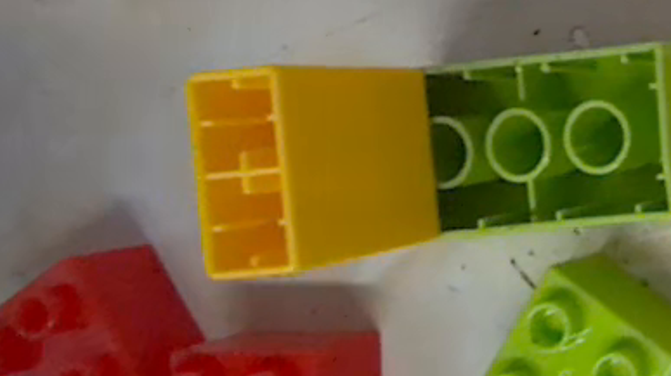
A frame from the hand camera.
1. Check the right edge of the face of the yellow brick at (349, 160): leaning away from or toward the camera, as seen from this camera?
Away
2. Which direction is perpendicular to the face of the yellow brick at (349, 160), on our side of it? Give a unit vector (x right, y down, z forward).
[0.78, -0.07, -0.62]
